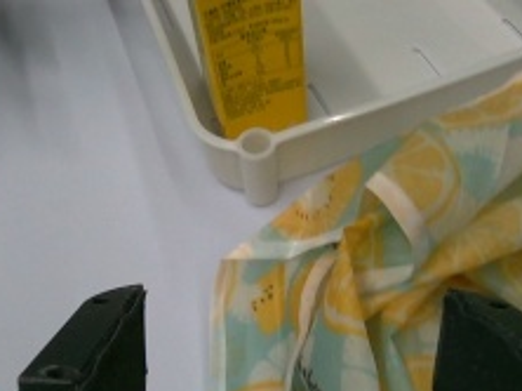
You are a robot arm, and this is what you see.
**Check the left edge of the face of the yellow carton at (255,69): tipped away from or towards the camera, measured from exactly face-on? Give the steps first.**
Normal (right, down, forward): [0.29, 0.71, -0.64]
Result: towards

